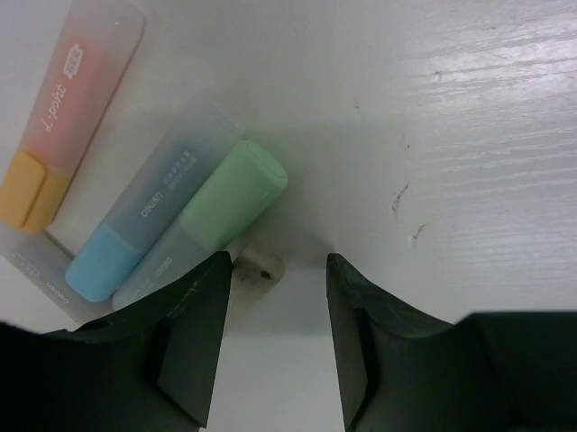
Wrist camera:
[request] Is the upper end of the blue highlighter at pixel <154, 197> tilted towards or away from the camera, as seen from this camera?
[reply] Towards.
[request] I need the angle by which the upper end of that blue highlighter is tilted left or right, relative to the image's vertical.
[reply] Right by 36 degrees.
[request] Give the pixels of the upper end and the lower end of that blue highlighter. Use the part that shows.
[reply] <222, 106> and <81, 296>
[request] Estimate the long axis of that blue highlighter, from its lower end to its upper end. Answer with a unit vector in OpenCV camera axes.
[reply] [0.65, -0.67, -0.36]
